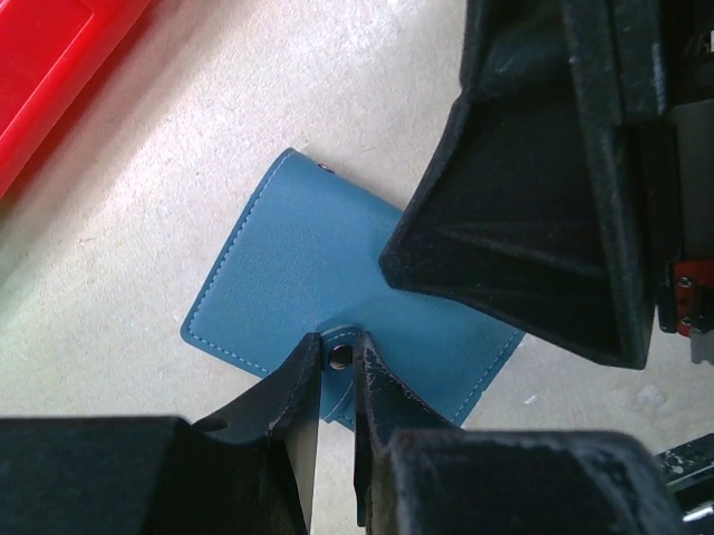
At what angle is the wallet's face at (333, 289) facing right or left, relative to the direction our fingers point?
left by 2 deg
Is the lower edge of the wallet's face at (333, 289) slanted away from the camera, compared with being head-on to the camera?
yes
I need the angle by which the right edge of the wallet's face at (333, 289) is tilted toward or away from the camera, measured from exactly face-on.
toward by 5 deg
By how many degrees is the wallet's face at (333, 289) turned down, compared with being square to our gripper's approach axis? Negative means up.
-38
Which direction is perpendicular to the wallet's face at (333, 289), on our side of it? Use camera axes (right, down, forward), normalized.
x=-0.03, y=0.16, z=-0.99
